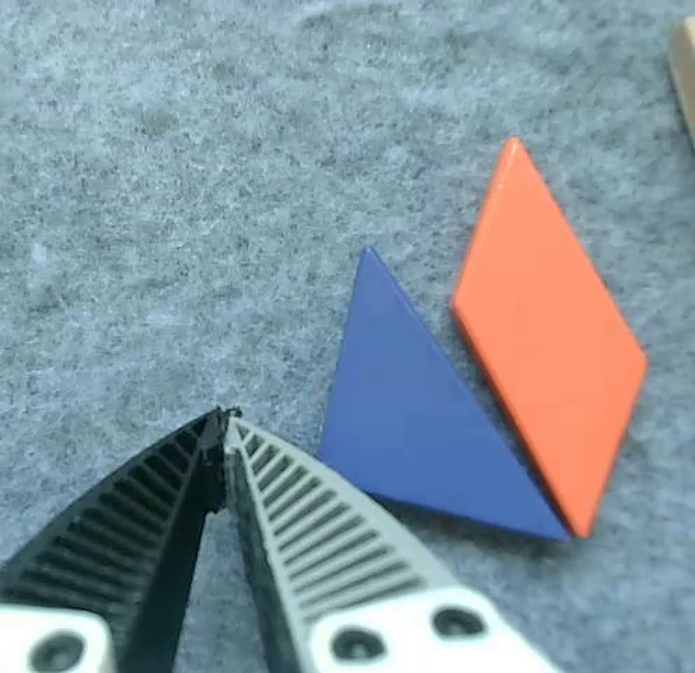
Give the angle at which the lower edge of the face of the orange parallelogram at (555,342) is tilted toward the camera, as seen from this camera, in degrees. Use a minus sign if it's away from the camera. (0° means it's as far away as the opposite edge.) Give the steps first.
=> Normal (right, down, forward): [0.01, -0.06, -1.00]
Result: 3
